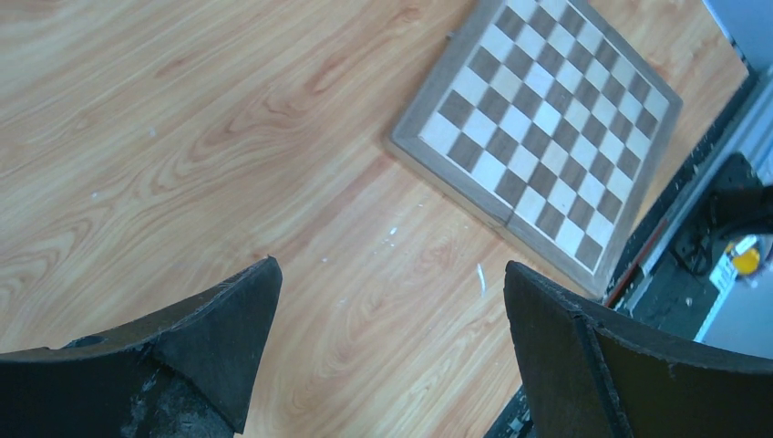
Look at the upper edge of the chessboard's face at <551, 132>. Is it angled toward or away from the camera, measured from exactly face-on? away
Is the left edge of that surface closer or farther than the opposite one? closer
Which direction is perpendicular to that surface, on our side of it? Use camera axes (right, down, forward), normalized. [0.31, -0.10, -0.94]
